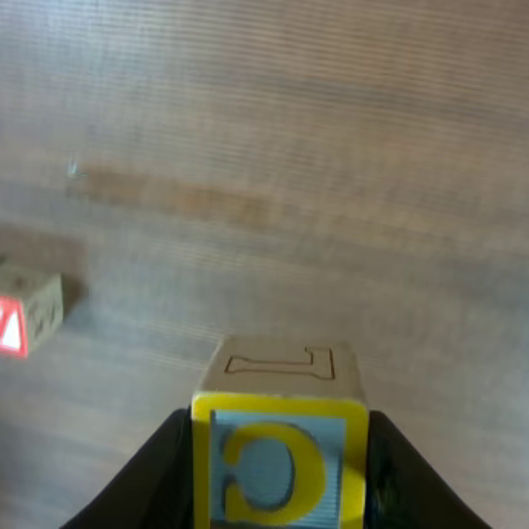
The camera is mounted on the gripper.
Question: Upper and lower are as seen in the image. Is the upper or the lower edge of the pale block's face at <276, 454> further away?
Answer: Lower

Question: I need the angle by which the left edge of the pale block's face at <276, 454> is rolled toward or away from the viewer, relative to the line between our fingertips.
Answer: Away by 2°

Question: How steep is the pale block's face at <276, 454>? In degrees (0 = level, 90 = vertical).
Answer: 19°

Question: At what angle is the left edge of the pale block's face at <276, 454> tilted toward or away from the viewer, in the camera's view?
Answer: Away by 3°

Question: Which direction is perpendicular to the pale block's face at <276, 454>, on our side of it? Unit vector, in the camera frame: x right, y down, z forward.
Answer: [-0.07, 0.13, -0.99]

